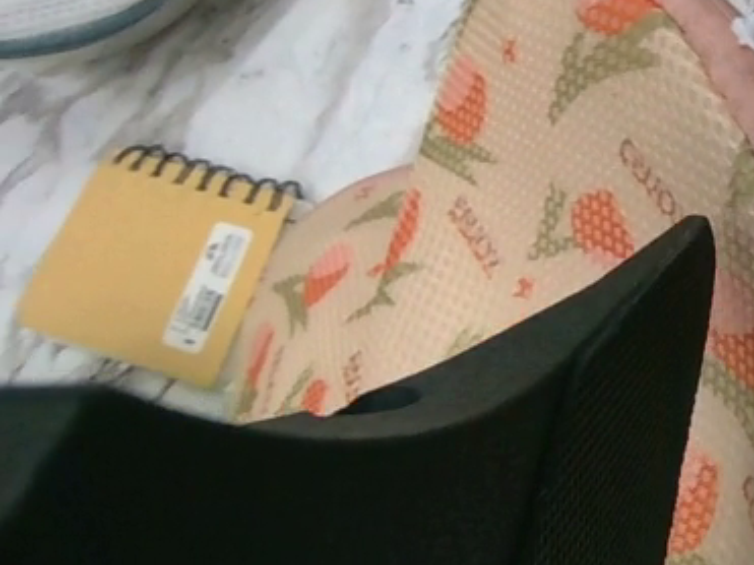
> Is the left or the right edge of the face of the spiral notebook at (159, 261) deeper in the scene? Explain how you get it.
Normal (right, down, forward): x=-0.59, y=-0.15, z=-0.79
Result: the left edge
